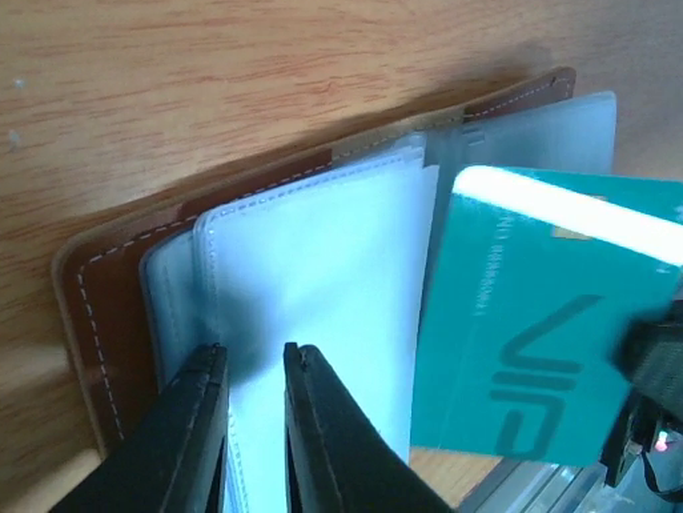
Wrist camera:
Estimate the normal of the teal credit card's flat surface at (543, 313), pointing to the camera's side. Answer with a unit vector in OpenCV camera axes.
(0.02, 0.51, -0.86)
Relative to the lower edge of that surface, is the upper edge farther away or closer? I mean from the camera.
Closer.
